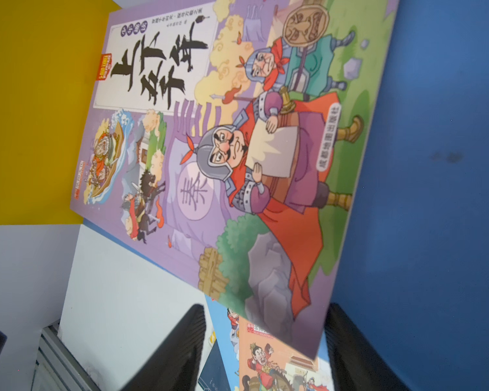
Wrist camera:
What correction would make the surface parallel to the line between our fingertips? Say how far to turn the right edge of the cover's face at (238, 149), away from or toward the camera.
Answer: Turn it 28 degrees away from the camera.
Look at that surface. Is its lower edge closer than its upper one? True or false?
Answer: True.
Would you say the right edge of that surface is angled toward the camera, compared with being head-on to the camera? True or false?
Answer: True.
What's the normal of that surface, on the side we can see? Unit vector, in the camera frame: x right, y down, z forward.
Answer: [-0.54, -0.10, -0.84]
